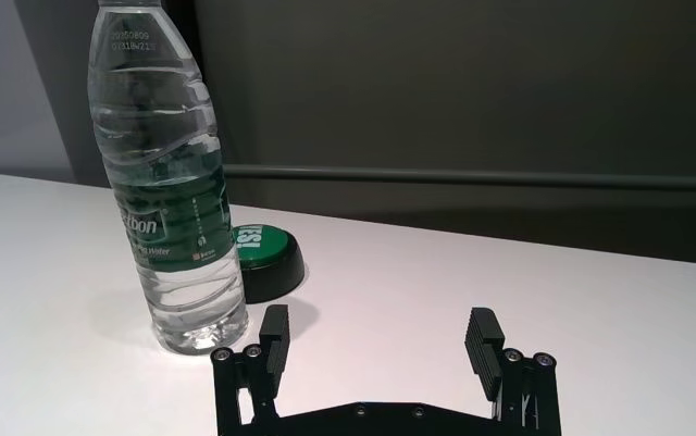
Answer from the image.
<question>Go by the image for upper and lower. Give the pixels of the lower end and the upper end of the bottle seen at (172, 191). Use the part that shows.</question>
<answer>(206, 352) and (133, 0)</answer>
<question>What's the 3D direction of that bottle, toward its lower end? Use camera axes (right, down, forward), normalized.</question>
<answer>x=0.01, y=0.93, z=0.38</answer>
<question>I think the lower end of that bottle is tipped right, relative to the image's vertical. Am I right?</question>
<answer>Yes.</answer>
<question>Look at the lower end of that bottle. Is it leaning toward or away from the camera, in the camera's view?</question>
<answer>Away.</answer>
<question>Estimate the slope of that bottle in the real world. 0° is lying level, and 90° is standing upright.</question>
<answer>88°.</answer>
